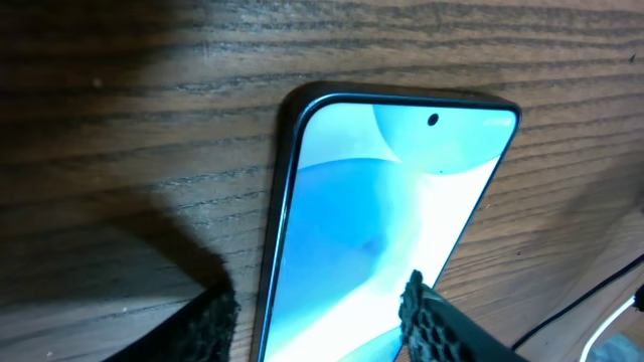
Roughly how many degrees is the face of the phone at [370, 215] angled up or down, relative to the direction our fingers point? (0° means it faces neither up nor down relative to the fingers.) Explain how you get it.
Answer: Normal (right, down, forward): [0.40, 0.52, -0.75]
Fingers: [0.01, -0.44, 0.90]
Result: 9 deg down.
